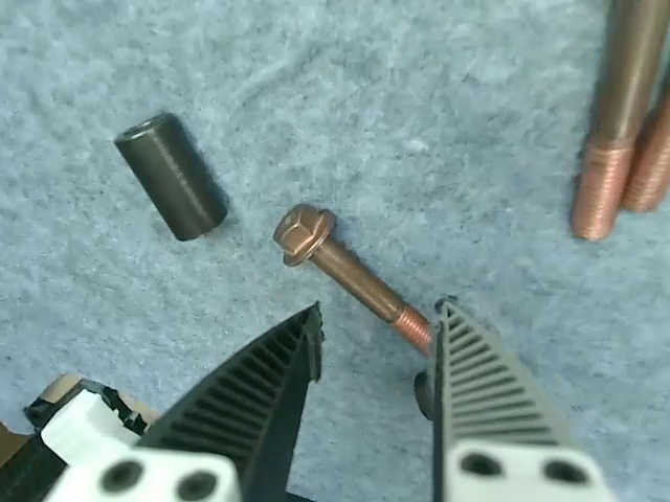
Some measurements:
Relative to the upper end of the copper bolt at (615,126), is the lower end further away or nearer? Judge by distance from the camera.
Further away.
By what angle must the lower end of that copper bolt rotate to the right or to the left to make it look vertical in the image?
Turn it right by 13 deg.
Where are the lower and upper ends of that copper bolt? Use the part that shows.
(588,239) and (644,0)
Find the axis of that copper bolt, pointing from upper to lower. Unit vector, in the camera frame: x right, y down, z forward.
x=0.14, y=0.76, z=0.63
